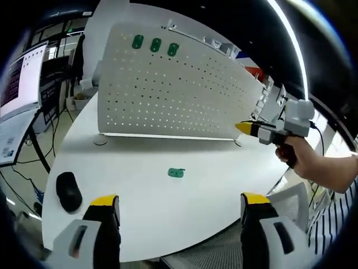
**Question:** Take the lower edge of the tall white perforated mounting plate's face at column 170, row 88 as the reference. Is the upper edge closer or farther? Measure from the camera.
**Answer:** Closer

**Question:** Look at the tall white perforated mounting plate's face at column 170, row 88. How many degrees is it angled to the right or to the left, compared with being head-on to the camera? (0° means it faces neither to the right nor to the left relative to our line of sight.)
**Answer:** To the right by 17°

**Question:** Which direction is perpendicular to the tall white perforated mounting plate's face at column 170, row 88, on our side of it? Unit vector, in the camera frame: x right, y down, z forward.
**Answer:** [0.34, 0.57, -0.74]

